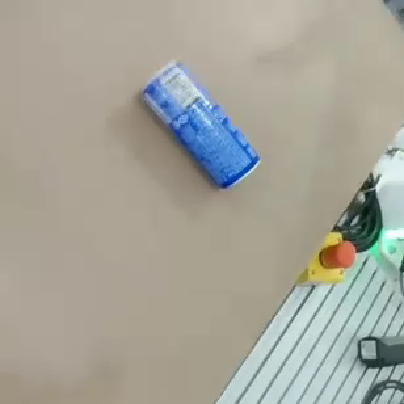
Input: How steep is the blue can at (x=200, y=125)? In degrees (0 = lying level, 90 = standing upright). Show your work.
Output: Ends: lower (x=245, y=175); upper (x=154, y=75)
Axis, upper to lower (right, down, forward): (0.67, 0.72, 0.18)
Up: (0.49, -0.23, -0.84)
Result: 1°.
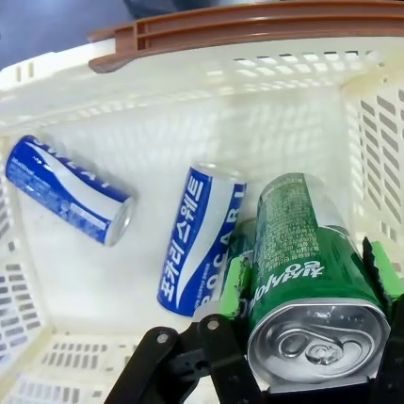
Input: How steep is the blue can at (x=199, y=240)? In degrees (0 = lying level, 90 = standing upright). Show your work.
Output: Ends: upper (x=221, y=166); lower (x=180, y=314)
Axis, lower to upper (right, down, forward): (0.27, -0.93, -0.24)
Up: (-0.15, 0.20, -0.97)
Result: 0°.
